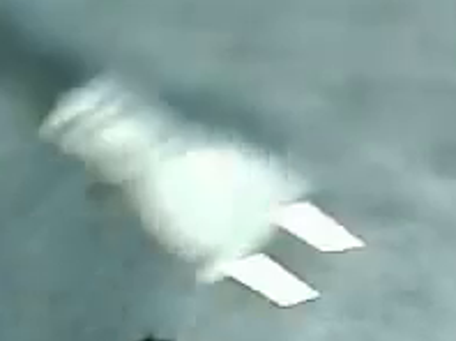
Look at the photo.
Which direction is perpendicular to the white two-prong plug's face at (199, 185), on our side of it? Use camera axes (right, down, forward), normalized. x=0.01, y=0.29, z=-0.96
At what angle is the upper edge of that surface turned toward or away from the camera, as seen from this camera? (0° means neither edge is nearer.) 18° toward
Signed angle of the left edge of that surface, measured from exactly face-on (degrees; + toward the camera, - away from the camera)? -1
